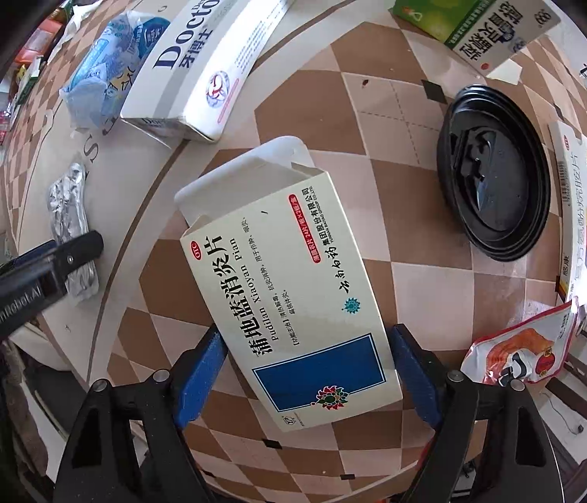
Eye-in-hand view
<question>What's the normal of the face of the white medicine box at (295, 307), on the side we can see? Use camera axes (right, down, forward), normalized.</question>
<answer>(-0.11, 0.10, -0.99)</answer>
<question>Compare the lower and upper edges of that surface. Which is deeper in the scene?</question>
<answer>lower</answer>
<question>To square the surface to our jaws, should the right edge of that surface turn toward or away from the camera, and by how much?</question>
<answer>turn it 3° away from the camera</answer>
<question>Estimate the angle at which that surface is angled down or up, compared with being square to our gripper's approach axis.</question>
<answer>6° up</answer>
